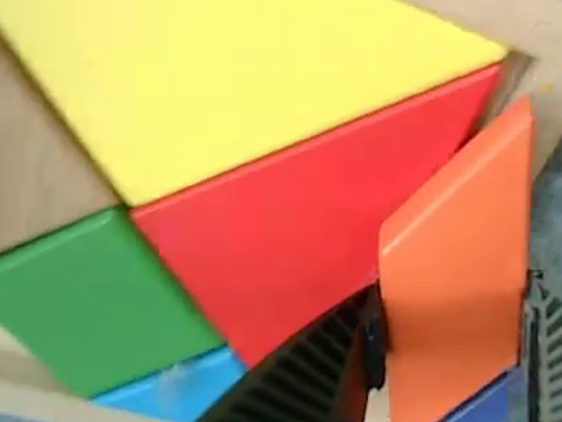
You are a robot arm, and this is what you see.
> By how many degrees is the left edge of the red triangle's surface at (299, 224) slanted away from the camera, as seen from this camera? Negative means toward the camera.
8
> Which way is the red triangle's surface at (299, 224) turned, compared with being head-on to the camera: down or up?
down
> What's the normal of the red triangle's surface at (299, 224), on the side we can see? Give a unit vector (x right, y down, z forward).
(-0.14, 0.54, -0.83)
